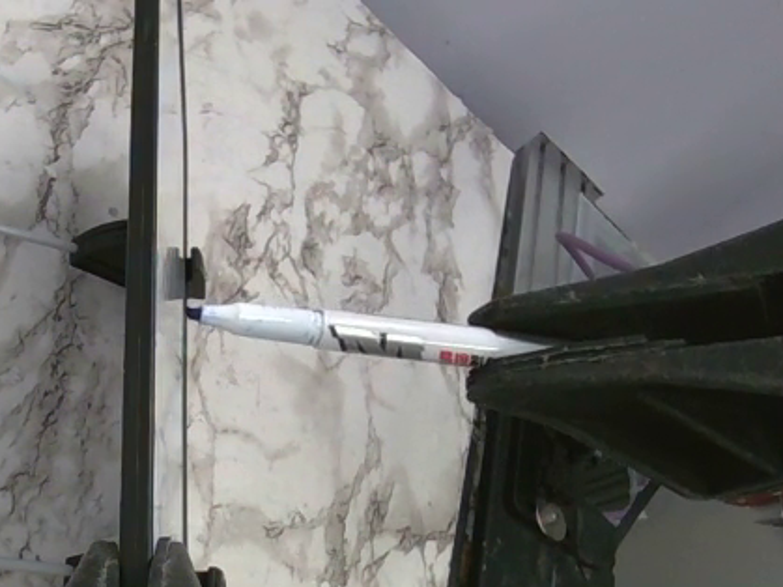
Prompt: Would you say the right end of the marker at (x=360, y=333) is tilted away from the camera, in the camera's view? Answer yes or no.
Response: Yes

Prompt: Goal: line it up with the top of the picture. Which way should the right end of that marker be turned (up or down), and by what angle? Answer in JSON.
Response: {"turn": "up", "degrees": 7}

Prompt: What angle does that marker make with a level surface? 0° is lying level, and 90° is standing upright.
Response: 24 deg

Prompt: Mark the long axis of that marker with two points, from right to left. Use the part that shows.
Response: (x=546, y=355) and (x=187, y=314)

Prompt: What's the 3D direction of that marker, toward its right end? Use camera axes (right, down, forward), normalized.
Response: [0.93, 0.14, 0.33]

